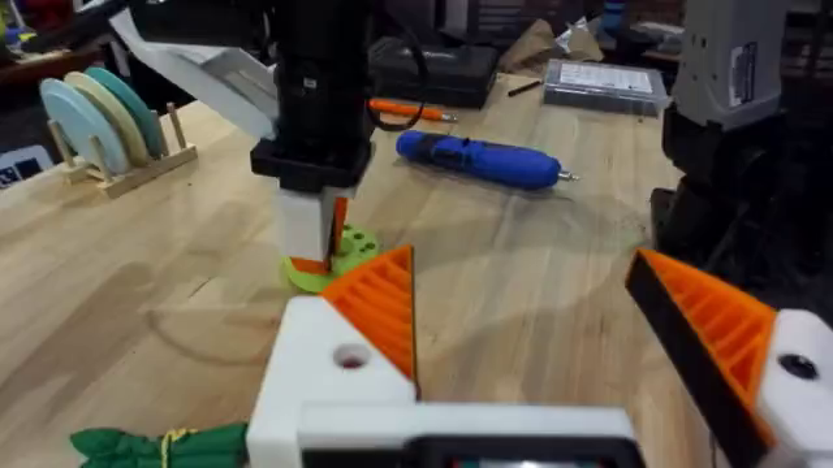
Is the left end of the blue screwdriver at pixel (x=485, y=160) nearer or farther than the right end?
Farther.

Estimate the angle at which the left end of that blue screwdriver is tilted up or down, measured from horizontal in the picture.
Up by 12 degrees.

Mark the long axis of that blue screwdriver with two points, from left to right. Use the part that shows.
(x=396, y=142) and (x=577, y=180)

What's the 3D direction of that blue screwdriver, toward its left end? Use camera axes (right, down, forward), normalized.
[-0.90, -0.25, 0.34]

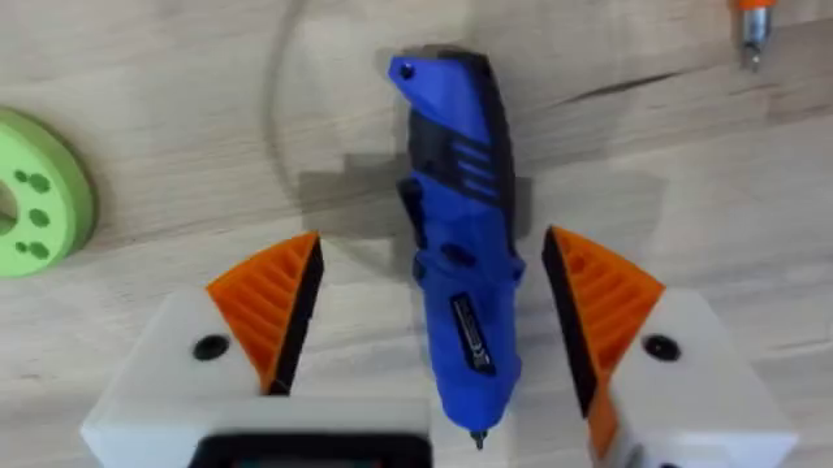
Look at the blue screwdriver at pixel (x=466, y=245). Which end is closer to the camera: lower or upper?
Upper.

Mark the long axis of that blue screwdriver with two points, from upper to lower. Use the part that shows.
(x=453, y=49) and (x=479, y=449)

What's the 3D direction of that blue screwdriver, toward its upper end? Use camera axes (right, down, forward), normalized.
[-0.09, -0.94, -0.34]

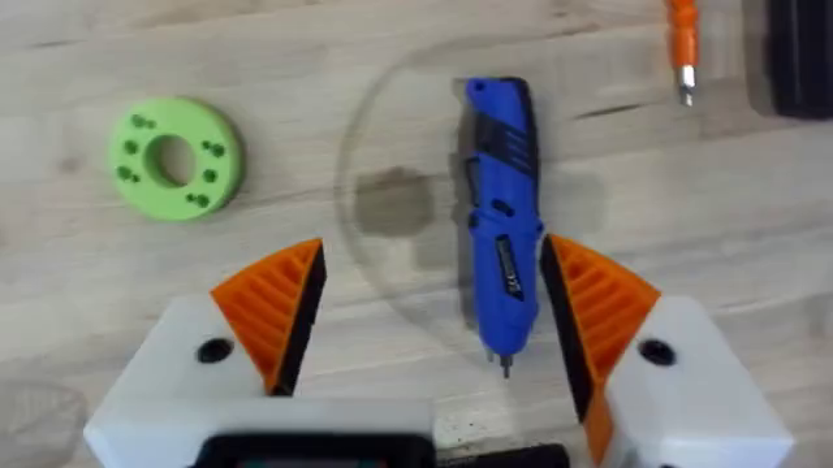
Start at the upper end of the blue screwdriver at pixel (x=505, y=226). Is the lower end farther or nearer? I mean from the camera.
Farther.

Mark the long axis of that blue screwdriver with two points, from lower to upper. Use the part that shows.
(x=508, y=377) and (x=501, y=76)

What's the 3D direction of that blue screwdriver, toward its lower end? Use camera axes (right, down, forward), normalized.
[0.05, 0.98, 0.17]

